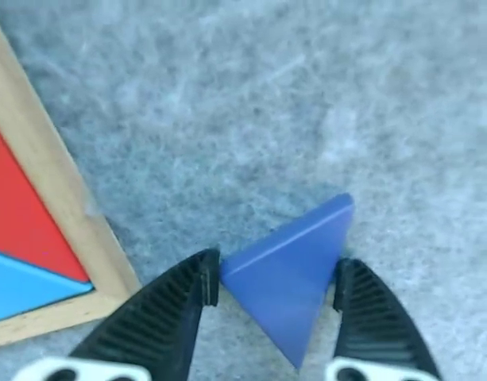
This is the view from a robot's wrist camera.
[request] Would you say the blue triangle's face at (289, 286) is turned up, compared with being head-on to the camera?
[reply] no
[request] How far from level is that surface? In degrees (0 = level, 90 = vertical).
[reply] 6 degrees
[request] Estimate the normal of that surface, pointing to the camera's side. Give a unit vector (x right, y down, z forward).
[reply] (0.06, 0.38, -0.92)
